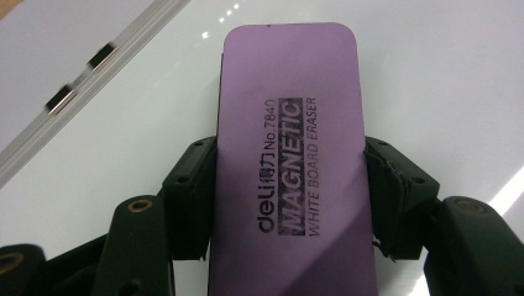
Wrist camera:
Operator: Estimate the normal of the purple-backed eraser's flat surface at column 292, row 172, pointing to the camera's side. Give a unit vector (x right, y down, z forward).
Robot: x=-0.06, y=-0.26, z=-0.96
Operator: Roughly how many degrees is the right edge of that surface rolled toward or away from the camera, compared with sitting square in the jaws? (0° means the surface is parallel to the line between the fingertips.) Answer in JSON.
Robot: {"direction": "toward", "degrees": 4}
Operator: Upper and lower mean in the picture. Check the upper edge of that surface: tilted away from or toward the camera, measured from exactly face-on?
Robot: away
